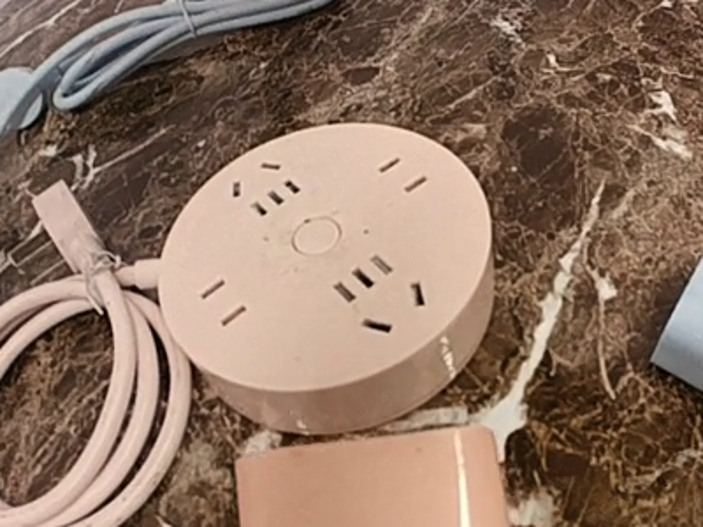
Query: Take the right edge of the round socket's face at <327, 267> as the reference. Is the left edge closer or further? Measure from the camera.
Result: Further
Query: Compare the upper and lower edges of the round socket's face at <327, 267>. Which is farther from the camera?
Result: Upper
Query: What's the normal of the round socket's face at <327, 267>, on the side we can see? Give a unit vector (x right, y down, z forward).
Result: (-0.20, -0.61, -0.77)
